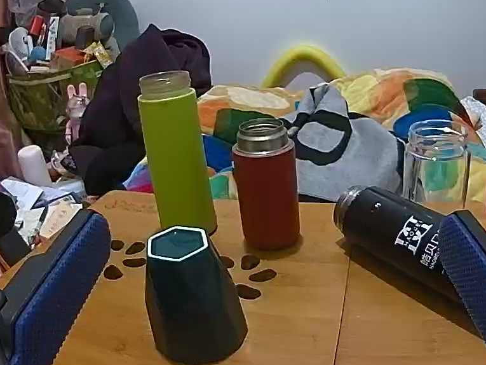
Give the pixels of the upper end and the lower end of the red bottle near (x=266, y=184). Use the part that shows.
(x=258, y=118) and (x=275, y=249)

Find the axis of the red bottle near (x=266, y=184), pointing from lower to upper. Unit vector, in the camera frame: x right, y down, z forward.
(-0.13, -0.92, -0.36)

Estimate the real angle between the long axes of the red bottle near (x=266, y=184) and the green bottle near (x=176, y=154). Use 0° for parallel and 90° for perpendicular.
3 degrees

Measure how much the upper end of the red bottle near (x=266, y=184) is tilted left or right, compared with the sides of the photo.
7 degrees left

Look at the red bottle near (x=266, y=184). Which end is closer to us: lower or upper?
upper

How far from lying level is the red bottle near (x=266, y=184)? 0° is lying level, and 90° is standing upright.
86 degrees

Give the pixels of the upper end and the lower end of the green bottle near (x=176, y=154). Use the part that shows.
(x=164, y=72) and (x=191, y=236)

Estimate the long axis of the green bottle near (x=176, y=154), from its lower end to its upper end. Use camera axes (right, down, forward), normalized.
(-0.11, -0.91, -0.41)

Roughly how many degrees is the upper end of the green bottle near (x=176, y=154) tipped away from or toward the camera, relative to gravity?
1 degree away

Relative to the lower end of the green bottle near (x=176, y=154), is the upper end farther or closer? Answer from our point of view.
closer

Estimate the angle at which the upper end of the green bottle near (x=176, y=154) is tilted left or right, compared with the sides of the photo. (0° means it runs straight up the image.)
9 degrees left

